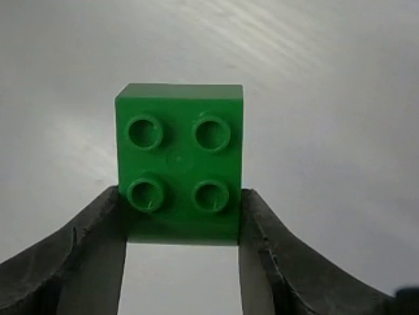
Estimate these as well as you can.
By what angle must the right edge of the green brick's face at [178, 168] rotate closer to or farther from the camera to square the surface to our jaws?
Turn it farther from the camera by 4°.

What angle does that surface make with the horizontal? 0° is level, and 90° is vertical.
16°.

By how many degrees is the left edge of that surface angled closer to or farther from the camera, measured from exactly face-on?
Farther by 8°.

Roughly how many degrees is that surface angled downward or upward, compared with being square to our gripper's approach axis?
Up by 36°.

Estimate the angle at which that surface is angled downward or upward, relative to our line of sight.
Down by 18°.

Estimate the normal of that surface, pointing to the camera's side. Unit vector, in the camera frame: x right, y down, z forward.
[-0.07, 0.28, -0.96]

